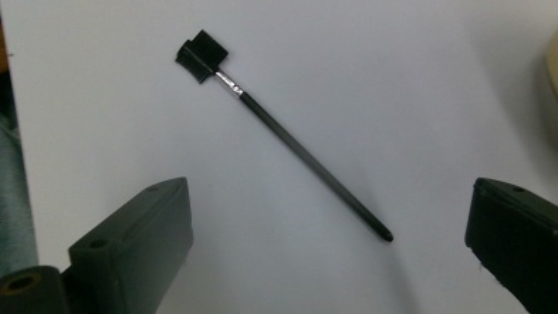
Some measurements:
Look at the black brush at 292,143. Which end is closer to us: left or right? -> The right end
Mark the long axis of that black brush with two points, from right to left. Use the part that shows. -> 391,240 and 187,41
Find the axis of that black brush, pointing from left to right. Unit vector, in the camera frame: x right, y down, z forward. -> x=0.70, y=0.69, z=-0.21
